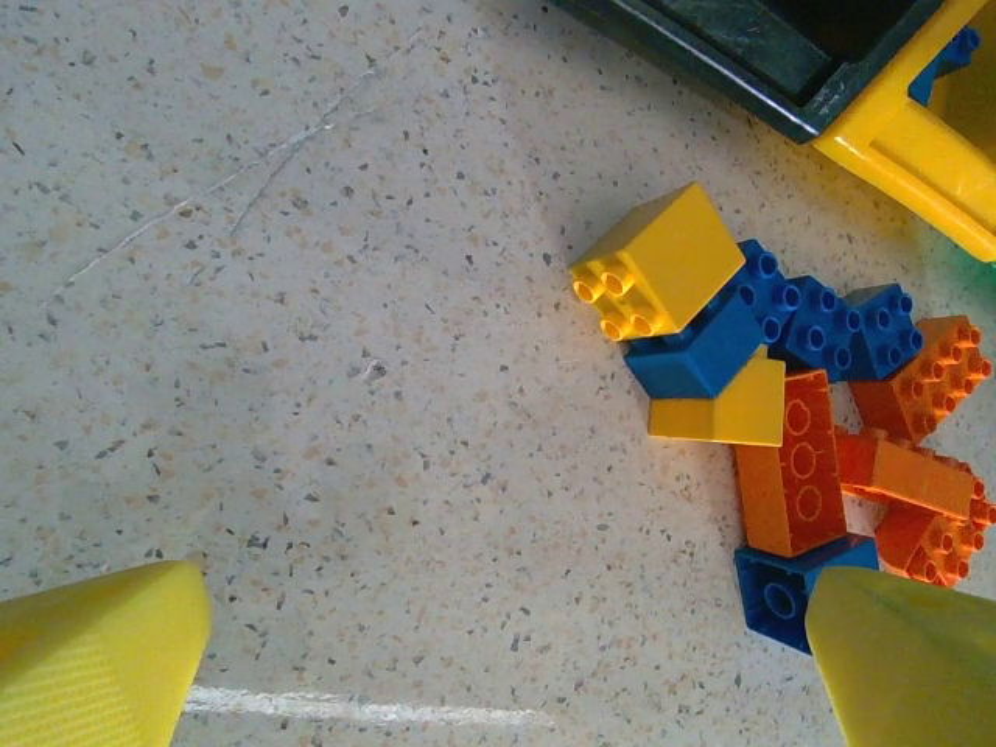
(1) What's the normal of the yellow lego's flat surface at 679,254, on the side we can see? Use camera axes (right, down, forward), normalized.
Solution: x=0.39, y=-0.04, z=-0.92
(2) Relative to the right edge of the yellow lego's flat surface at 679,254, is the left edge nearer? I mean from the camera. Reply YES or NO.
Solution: YES
